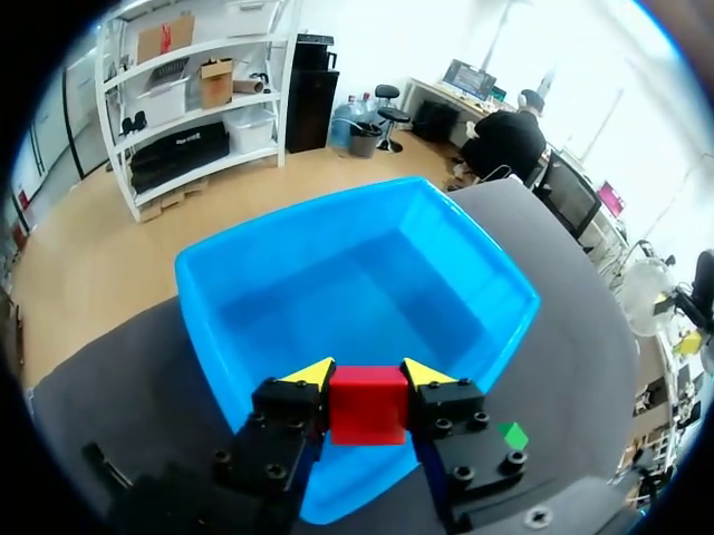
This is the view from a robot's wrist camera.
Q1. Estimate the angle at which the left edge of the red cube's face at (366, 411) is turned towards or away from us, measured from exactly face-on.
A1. 0°

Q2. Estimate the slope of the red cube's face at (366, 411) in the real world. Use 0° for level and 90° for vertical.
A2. 30°

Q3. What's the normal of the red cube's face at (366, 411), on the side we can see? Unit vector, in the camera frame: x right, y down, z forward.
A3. [-0.05, -0.16, -0.99]

